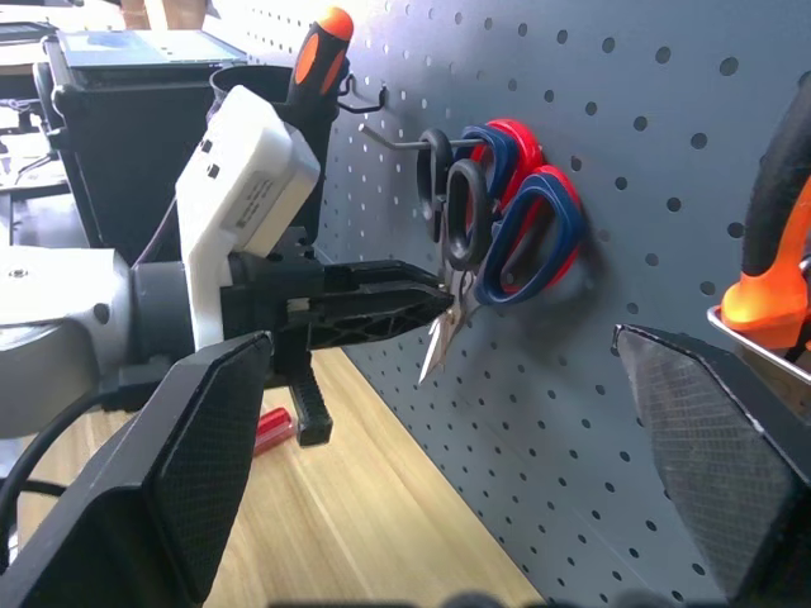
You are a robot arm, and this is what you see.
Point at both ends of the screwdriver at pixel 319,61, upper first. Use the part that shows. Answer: 344,11 and 296,108
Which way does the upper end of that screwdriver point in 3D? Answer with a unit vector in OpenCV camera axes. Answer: x=0.52, y=-0.50, z=-0.69
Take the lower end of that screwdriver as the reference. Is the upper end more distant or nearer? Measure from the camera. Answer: Nearer.
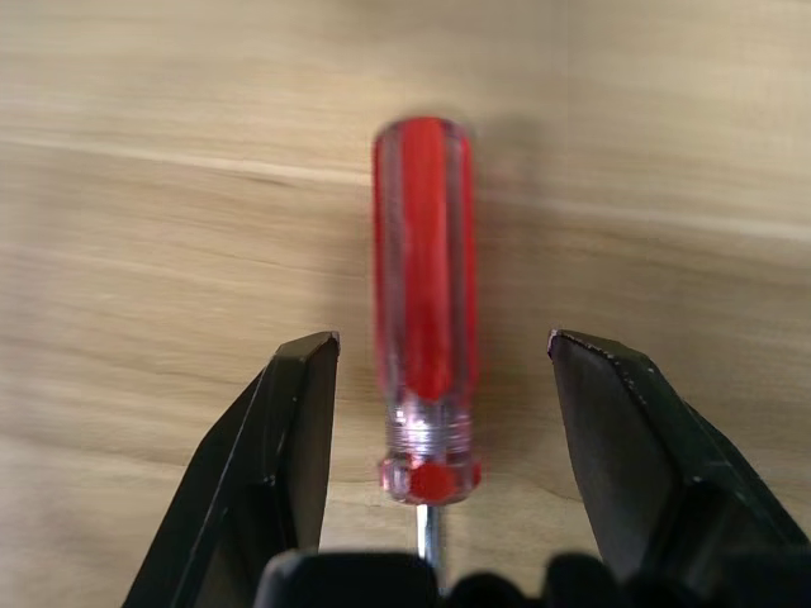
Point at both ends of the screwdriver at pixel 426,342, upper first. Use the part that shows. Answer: 422,117 and 429,581
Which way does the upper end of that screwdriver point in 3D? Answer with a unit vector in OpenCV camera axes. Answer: x=-0.01, y=-0.99, z=0.11
